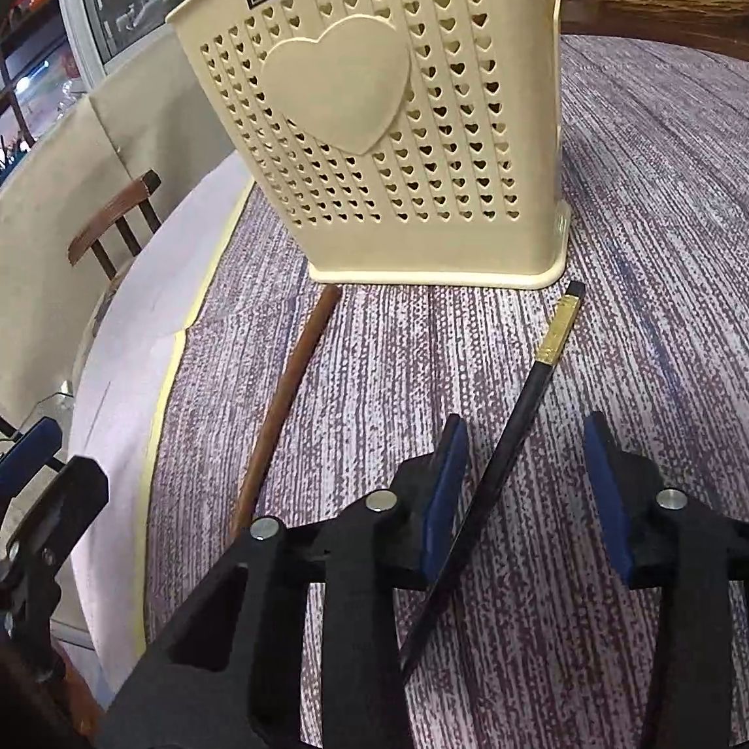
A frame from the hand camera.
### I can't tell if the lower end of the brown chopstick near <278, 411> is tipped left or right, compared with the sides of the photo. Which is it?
left

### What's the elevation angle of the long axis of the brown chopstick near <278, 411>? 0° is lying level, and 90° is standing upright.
1 degree

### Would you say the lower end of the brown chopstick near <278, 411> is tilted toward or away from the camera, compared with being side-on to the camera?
toward

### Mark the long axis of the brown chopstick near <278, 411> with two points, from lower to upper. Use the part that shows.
<236, 542> and <335, 284>

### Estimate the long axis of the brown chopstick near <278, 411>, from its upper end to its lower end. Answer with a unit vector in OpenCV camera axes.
[-0.33, 0.87, -0.37]

